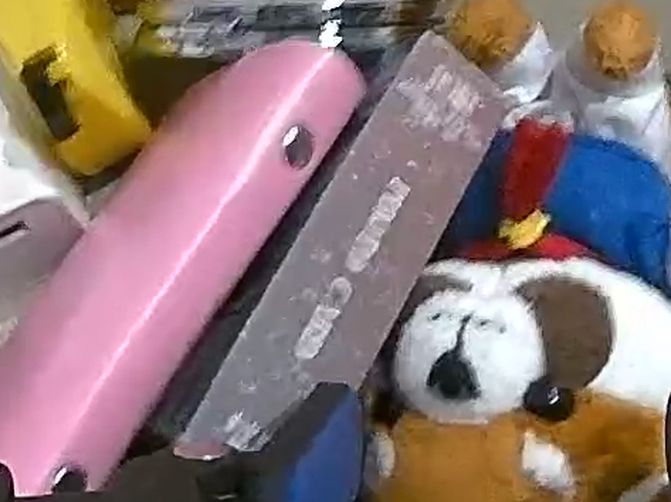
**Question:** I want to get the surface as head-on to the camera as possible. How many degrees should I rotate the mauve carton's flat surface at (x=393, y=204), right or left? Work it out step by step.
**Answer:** Normal (right, down, forward): [0.33, -0.18, -0.93]
Result: Turn it 23° left.

